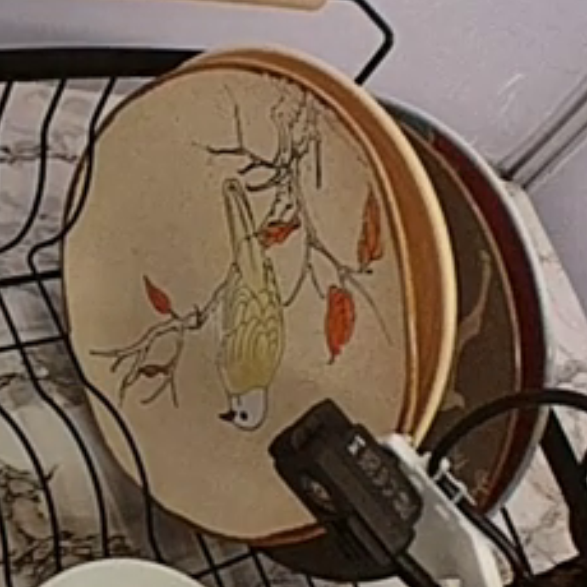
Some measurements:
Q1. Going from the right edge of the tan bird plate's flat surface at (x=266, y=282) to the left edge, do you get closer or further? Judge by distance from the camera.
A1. Further

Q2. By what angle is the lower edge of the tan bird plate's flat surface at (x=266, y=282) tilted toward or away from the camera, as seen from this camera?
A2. Away by 4°

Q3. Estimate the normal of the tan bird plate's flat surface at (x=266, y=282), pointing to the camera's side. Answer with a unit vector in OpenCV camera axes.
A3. (-0.61, 0.06, -0.79)

